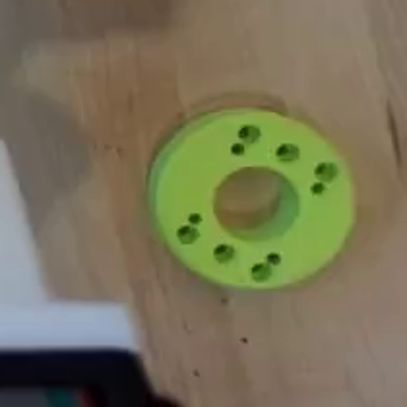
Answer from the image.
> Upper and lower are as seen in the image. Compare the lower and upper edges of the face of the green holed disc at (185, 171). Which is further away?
The lower edge
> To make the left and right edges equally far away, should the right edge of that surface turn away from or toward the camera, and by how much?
Turn it toward the camera by 18°
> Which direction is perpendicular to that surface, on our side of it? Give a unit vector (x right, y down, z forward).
x=0.31, y=0.26, z=-0.92
